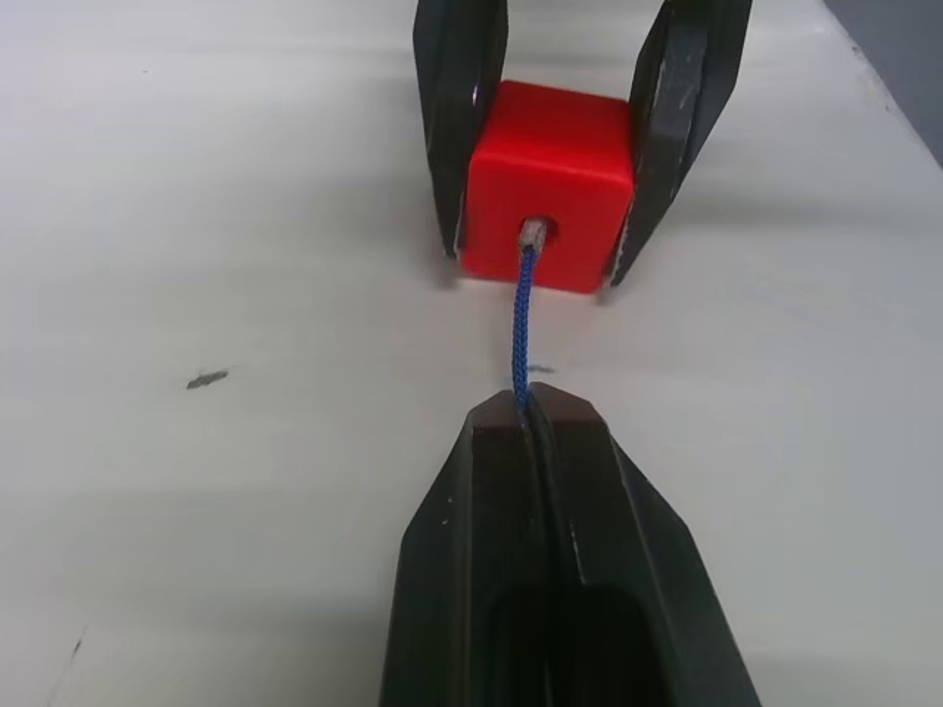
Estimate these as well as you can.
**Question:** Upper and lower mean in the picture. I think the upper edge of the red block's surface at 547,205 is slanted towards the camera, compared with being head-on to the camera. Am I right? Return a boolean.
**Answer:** True

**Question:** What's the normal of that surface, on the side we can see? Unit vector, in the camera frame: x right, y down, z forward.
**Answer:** [-0.20, 0.74, -0.64]

